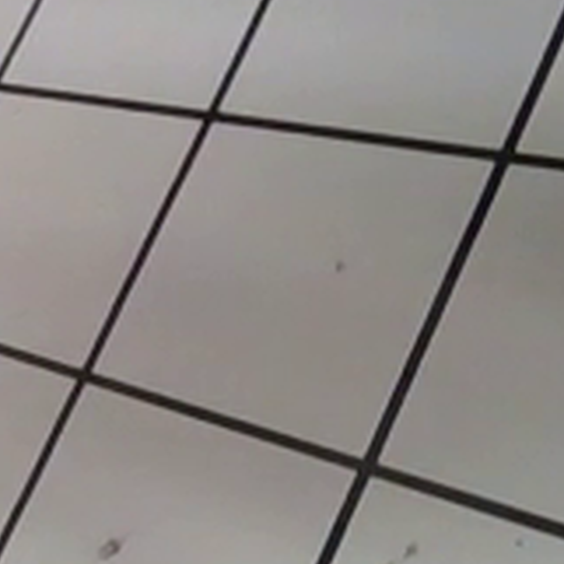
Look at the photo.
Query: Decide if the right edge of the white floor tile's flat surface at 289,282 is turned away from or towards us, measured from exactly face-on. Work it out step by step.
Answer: Normal (right, down, forward): x=-0.37, y=-0.44, z=-0.82
Result: towards
